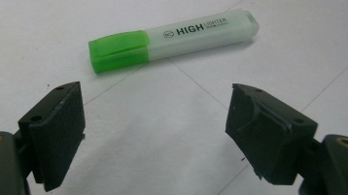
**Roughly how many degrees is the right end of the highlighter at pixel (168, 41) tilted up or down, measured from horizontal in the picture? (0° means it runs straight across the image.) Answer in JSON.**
{"direction": "up", "degrees": 12}

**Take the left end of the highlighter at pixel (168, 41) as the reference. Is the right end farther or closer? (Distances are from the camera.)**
Farther

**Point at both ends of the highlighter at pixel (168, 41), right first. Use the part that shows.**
(258, 21) and (90, 58)

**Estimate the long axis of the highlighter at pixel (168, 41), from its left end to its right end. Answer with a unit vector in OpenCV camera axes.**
x=0.95, y=-0.22, z=0.22

